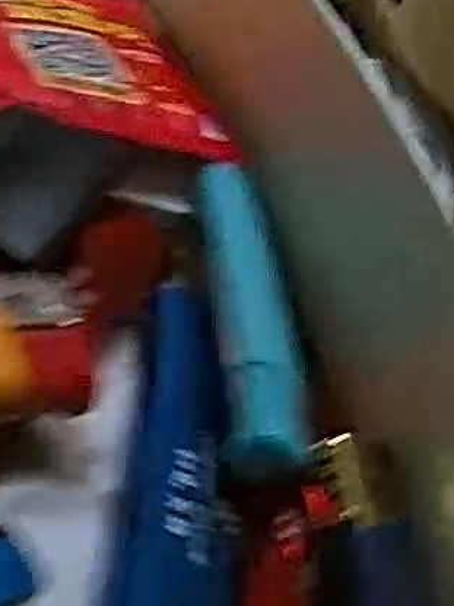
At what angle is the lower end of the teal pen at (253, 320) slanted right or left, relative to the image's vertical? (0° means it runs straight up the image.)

9° right

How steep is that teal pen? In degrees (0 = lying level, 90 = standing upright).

4°

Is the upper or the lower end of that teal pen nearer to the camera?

lower

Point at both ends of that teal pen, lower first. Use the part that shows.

(274, 480) and (221, 162)

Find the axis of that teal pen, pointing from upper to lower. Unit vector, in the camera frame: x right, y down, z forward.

[0.10, 0.72, -0.68]

